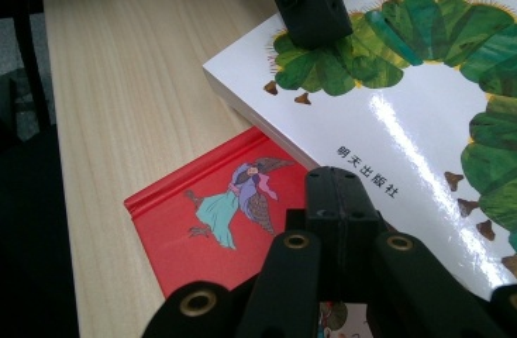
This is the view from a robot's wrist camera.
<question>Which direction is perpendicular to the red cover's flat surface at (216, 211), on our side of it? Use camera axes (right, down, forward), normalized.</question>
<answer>(-0.17, -0.45, -0.88)</answer>
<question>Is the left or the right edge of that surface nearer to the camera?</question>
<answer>Right.</answer>
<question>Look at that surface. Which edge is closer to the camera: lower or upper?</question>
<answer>Lower.</answer>
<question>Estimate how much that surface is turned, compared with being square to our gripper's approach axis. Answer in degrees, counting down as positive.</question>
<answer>-45</answer>
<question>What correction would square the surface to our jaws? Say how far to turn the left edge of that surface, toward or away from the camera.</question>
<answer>Turn it toward the camera by 4 deg.</answer>
